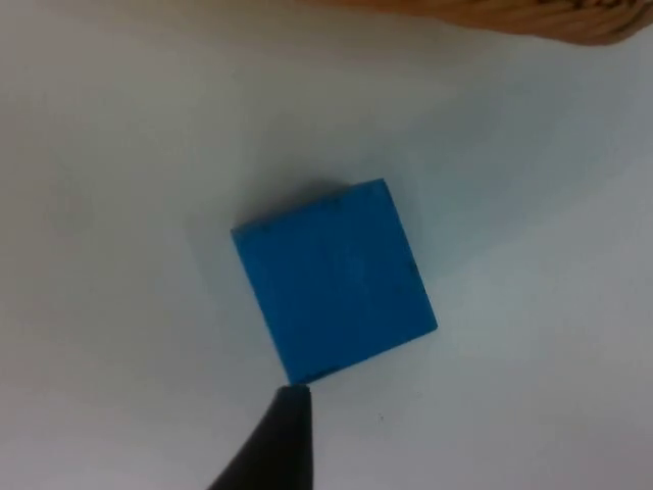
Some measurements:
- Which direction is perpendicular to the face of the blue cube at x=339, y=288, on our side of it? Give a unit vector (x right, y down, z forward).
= [0.15, 0.03, -0.99]
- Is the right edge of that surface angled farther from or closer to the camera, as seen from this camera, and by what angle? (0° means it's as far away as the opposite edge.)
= 10° farther
